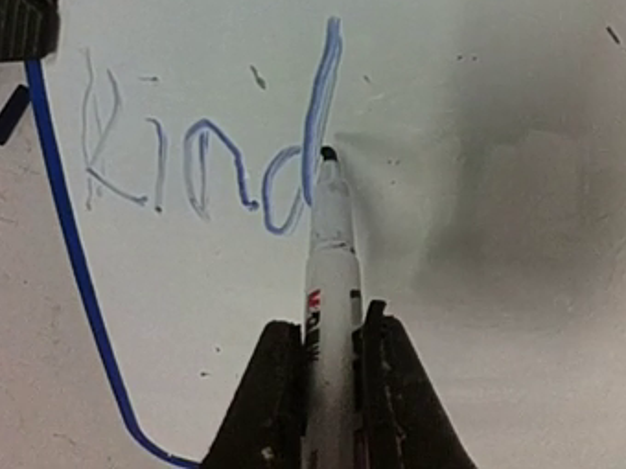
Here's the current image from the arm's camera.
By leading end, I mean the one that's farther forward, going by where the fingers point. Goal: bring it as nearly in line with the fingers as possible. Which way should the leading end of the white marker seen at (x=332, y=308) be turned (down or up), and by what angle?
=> turn it 9° up
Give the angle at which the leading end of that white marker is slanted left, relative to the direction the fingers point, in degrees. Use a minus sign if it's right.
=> -1
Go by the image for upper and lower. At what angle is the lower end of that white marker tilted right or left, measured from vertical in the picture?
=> 0°
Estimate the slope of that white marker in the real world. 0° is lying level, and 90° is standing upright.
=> 31°
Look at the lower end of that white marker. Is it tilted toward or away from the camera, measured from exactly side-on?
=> toward the camera
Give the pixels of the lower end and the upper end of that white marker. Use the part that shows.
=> (x=331, y=468) and (x=332, y=148)
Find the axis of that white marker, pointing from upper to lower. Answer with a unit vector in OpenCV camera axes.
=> [-0.03, 0.59, -0.81]
